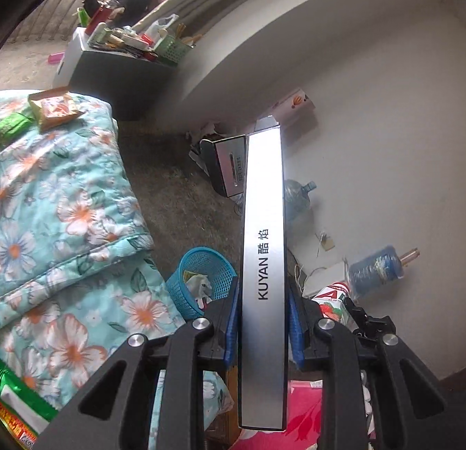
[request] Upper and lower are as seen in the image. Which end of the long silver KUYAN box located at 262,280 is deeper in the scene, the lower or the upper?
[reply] The upper end.
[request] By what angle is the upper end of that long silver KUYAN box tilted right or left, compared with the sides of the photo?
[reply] 0 deg.
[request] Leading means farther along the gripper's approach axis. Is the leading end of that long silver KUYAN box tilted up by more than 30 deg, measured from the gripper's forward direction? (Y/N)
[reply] Y
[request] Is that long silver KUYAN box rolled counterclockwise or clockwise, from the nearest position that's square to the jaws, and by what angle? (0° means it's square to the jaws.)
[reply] 0 deg.
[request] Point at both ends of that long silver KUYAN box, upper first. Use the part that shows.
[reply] 262,126 and 262,432
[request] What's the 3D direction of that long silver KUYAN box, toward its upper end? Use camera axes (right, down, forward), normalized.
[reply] x=0.06, y=-0.87, z=0.48
